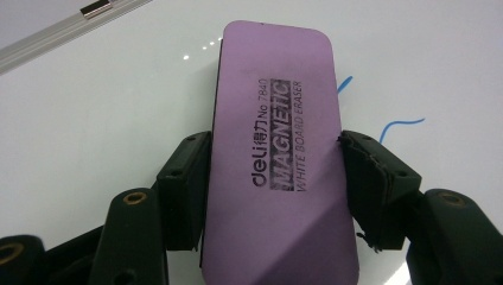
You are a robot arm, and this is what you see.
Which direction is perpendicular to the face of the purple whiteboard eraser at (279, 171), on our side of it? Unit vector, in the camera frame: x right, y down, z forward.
x=0.11, y=-0.38, z=-0.92

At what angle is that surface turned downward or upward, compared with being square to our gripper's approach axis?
Upward by 40 degrees.

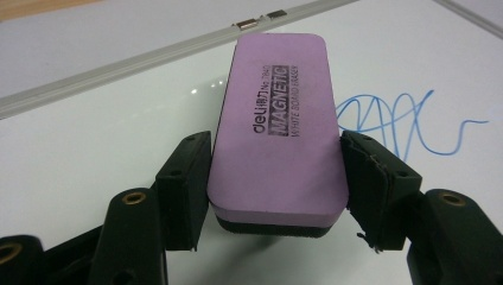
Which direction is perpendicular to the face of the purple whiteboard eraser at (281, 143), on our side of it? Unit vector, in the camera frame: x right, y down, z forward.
x=-0.01, y=-0.55, z=-0.84

